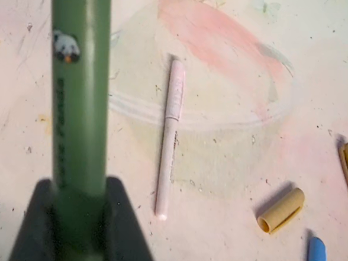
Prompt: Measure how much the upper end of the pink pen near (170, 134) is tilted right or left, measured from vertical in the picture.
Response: Right by 8°.

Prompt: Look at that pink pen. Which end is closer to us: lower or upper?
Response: Lower.

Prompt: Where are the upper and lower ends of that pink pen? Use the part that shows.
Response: (180, 59) and (158, 218)

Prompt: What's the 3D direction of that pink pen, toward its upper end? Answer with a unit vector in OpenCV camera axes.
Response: [0.17, -0.93, 0.33]

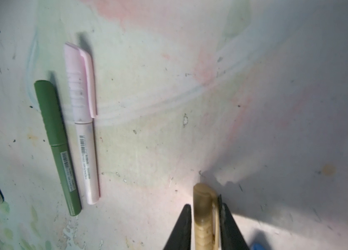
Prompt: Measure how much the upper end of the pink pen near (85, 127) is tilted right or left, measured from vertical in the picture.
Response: Left by 6°.

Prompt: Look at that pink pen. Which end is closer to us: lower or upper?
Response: Upper.

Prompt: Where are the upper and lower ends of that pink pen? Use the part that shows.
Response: (77, 44) and (93, 204)

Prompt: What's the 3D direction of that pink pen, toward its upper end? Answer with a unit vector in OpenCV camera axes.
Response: [0.07, -0.97, -0.25]

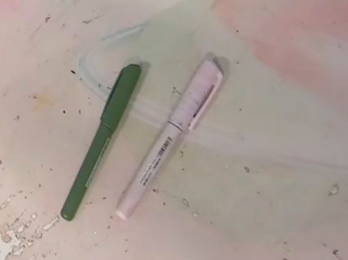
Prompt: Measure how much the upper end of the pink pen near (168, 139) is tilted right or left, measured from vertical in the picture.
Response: Right by 33°.

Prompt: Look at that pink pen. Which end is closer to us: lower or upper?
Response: Lower.

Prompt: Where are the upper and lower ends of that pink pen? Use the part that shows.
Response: (218, 61) and (118, 216)

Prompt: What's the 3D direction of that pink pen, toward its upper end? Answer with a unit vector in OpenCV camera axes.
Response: [0.54, -0.82, 0.16]

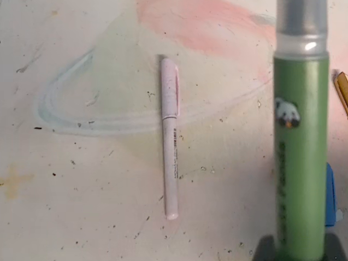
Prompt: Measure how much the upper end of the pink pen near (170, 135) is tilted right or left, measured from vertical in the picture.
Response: Left by 1°.

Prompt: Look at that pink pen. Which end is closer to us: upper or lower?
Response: Lower.

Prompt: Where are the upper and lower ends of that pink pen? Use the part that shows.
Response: (169, 57) and (171, 219)

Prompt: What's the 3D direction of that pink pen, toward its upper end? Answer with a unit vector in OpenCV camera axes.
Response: [-0.05, -0.95, 0.30]

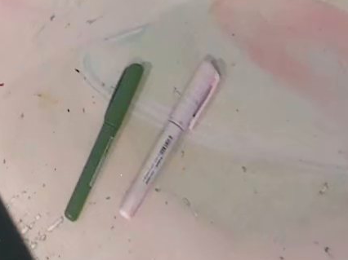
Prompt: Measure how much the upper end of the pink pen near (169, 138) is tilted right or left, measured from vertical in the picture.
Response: Right by 32°.

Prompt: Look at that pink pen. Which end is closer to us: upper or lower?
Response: Lower.

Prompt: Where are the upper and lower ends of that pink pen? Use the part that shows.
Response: (217, 62) and (121, 216)

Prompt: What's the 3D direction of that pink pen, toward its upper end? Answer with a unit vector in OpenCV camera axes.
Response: [0.55, -0.81, 0.22]

